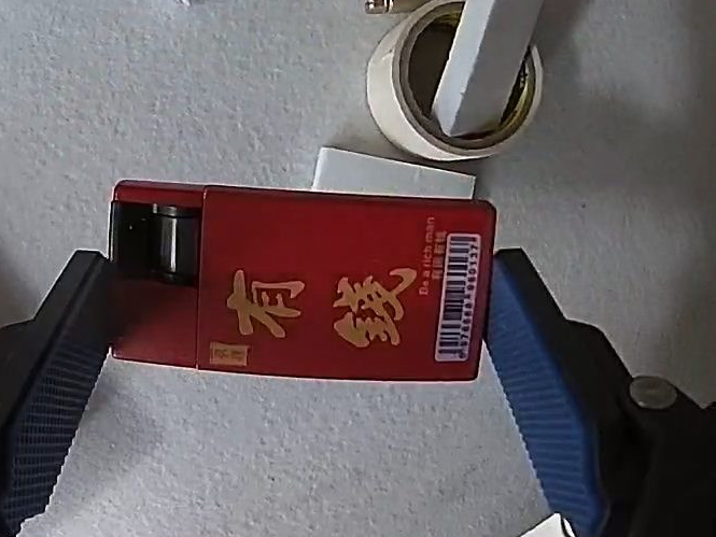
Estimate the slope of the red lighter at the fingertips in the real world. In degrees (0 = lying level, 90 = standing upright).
11°
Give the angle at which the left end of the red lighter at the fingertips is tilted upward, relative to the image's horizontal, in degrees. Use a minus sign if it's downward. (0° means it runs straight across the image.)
4
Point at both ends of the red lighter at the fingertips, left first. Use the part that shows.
(104, 270) and (491, 295)
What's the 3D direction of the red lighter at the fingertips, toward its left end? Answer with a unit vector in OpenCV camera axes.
(-1.00, -0.05, -0.04)
